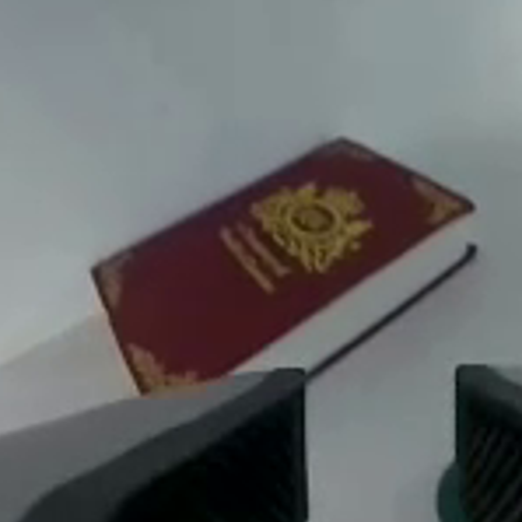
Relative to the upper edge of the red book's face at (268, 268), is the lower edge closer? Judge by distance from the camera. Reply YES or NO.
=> YES
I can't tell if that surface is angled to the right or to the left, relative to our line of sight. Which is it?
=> Left.
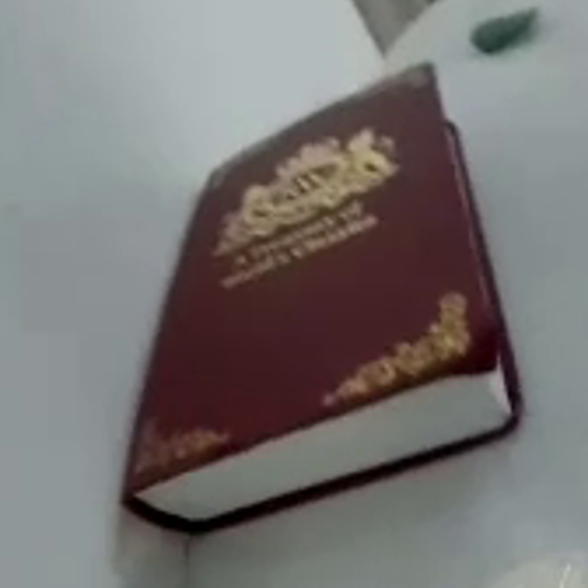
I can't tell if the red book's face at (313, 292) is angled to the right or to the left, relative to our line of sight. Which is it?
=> Left.
